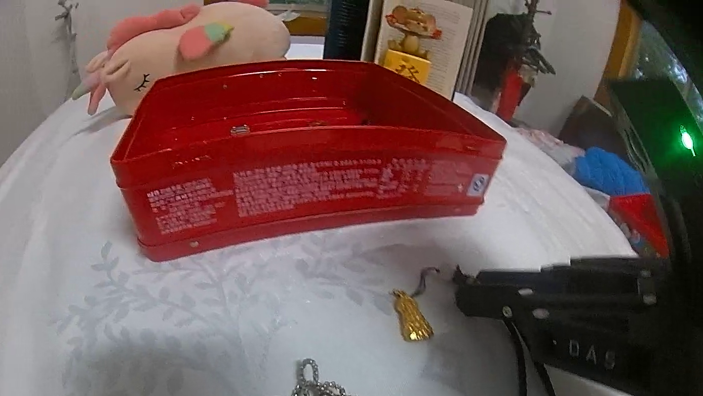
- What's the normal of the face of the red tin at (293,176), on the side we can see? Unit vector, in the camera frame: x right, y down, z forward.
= [0.38, 0.55, -0.75]
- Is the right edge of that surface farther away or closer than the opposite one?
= farther away
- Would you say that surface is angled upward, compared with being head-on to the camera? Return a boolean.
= false
